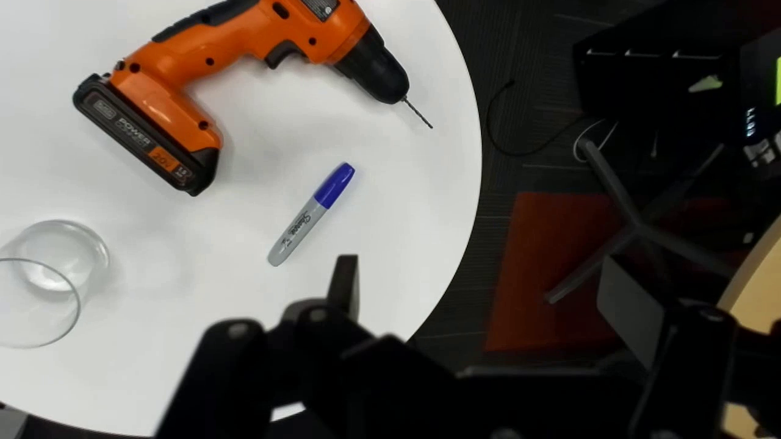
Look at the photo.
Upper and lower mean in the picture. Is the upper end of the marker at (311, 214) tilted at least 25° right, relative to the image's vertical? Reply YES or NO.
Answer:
YES
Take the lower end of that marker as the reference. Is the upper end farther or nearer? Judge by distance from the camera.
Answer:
Nearer
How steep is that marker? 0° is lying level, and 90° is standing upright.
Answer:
4°
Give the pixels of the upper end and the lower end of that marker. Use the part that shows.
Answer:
(351, 166) and (270, 264)
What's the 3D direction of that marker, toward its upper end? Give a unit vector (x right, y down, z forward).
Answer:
x=0.65, y=-0.74, z=-0.19
